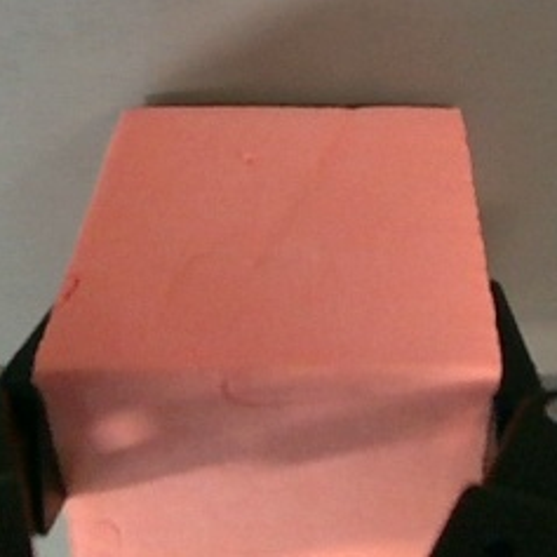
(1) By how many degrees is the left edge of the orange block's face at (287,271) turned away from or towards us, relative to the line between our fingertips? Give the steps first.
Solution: Normal (right, down, forward): (-0.04, -0.70, -0.71)
Line between the fingertips: (1.00, -0.01, -0.08)
Result: 1° towards
